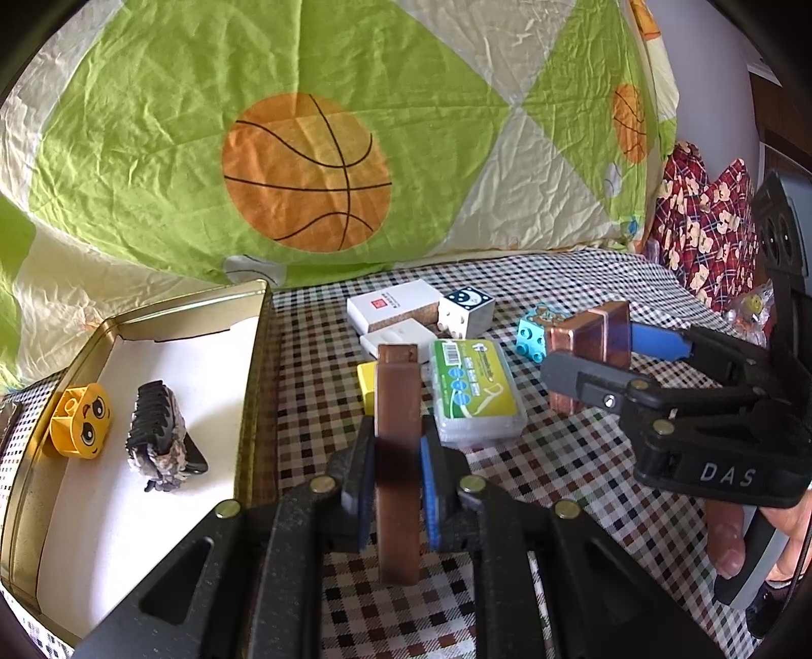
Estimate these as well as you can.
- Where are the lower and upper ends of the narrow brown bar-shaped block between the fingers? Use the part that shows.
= (402, 585) and (396, 344)
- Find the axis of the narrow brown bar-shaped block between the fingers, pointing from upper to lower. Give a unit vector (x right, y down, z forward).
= x=0.03, y=0.98, z=-0.20
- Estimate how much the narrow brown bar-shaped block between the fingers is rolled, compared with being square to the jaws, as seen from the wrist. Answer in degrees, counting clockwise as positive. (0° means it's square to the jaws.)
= -2
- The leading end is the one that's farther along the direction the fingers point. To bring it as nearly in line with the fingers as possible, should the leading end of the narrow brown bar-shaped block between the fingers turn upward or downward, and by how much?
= Turn it 66 degrees downward.
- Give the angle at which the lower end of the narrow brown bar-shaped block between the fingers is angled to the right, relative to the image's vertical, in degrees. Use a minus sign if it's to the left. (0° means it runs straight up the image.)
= 1
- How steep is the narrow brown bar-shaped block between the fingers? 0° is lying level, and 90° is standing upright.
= 43 degrees.
